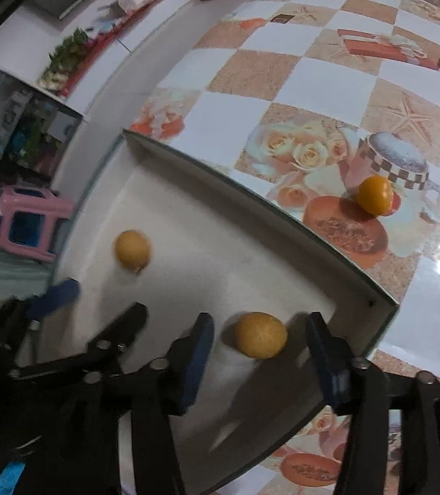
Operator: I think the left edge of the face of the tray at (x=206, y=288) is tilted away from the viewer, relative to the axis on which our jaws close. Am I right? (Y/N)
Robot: Y
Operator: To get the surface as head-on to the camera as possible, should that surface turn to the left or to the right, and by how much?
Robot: turn it to the right by 25 degrees
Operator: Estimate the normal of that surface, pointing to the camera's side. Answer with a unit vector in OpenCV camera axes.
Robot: x=-0.37, y=-0.14, z=-0.92
